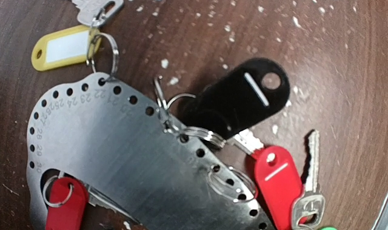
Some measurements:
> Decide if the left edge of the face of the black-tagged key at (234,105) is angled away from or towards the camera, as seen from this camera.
away
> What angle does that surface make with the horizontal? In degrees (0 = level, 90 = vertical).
34°
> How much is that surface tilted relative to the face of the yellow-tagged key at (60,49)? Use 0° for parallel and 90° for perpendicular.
33°
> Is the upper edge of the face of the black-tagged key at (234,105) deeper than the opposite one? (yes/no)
no
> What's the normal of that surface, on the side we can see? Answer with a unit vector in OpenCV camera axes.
x=-0.41, y=0.32, z=-0.85
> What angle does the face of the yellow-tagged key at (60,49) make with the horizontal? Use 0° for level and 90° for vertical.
1°
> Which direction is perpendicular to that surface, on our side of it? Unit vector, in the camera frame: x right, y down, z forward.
x=-0.01, y=-0.06, z=-1.00
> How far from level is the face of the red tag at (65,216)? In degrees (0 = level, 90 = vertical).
4°
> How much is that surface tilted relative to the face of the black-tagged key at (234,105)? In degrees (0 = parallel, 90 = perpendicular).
38°
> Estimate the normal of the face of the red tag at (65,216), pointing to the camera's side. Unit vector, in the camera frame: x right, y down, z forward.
x=0.04, y=-0.12, z=-0.99
